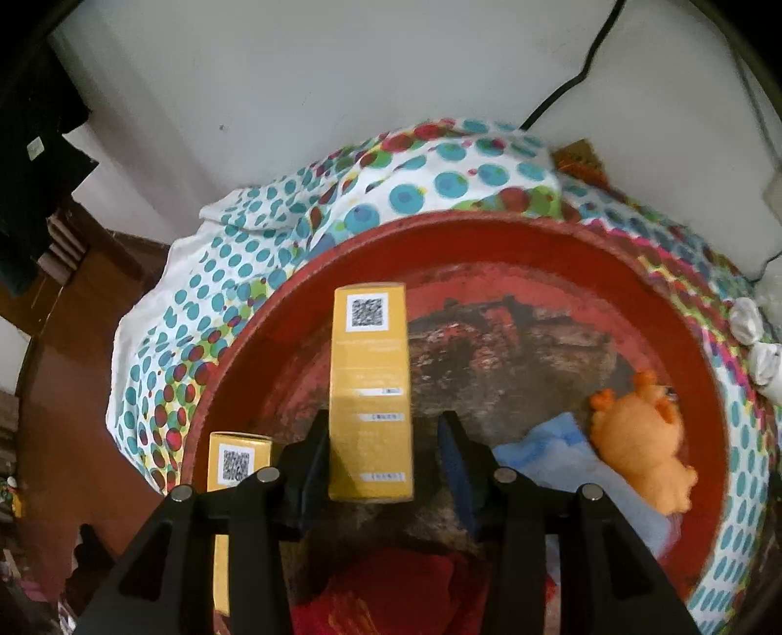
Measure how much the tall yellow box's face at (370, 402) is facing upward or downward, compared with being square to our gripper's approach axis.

37 deg up

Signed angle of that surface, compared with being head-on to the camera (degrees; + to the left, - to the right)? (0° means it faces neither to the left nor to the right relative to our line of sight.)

6

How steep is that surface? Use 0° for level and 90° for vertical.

2 deg

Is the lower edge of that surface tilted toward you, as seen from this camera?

Yep

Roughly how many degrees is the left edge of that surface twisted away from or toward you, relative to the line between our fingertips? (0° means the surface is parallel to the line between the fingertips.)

3 deg away

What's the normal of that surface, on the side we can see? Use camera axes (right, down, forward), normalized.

x=-0.03, y=-0.44, z=-0.90

